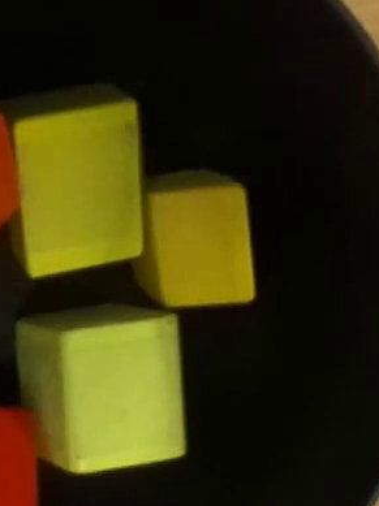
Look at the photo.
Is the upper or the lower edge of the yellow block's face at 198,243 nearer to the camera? Upper.
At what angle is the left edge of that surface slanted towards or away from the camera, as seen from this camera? Towards by 5°.
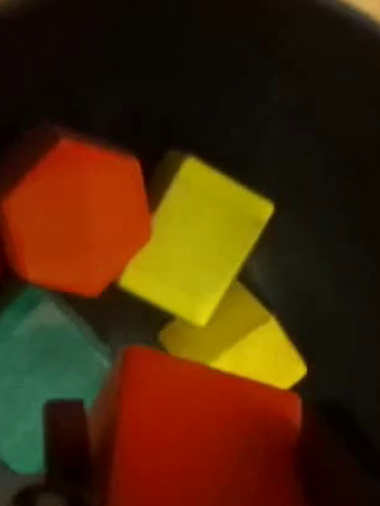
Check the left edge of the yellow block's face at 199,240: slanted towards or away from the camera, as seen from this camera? Towards.
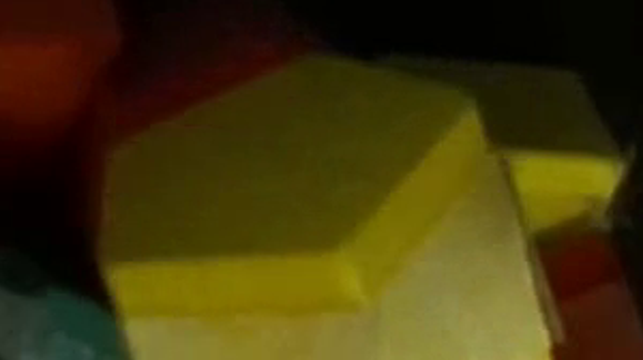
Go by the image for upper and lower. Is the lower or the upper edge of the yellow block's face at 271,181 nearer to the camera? Lower.
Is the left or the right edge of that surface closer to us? Right.
